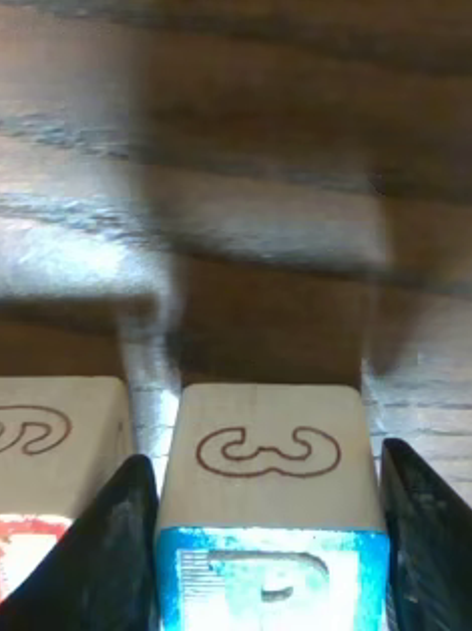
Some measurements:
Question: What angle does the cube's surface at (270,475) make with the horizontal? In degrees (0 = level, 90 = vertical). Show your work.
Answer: Normal (right, down, forward): (0.00, -0.87, -0.50)
Up: (-0.04, 0.48, -0.87)
Result: 89 degrees

